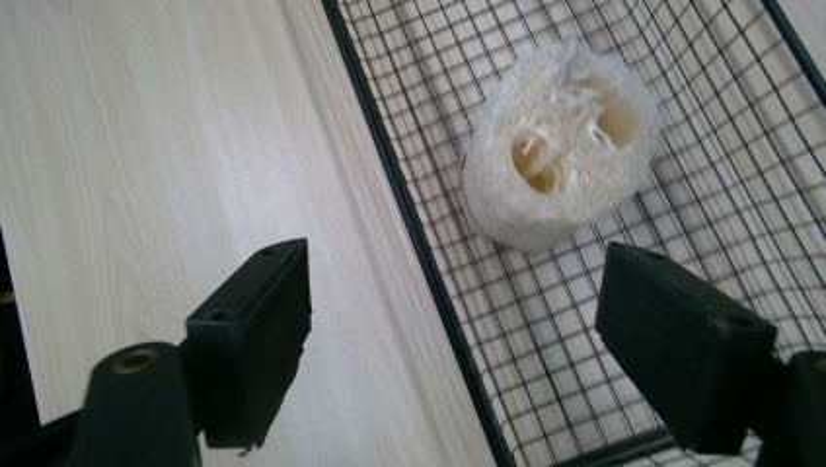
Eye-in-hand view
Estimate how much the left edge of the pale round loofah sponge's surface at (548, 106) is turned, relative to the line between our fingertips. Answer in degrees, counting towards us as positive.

0

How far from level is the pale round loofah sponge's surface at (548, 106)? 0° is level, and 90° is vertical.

15°

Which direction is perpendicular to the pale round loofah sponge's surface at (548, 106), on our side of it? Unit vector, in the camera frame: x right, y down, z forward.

(0.00, 0.08, -1.00)

